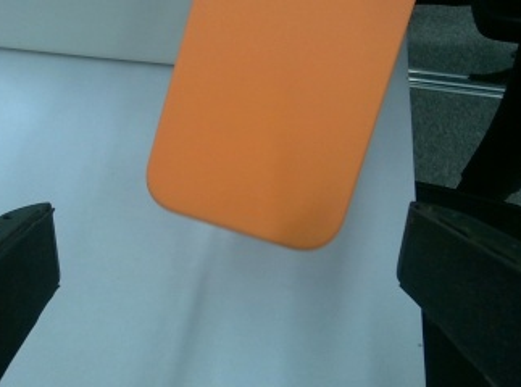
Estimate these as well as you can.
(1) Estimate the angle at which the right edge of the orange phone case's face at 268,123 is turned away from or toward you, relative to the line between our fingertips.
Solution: 9 degrees toward me.
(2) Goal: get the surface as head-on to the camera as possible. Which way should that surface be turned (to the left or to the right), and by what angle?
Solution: Turn it 3 degrees to the left.
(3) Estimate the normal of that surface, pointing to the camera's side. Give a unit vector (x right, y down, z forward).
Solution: x=0.04, y=0.05, z=-1.00
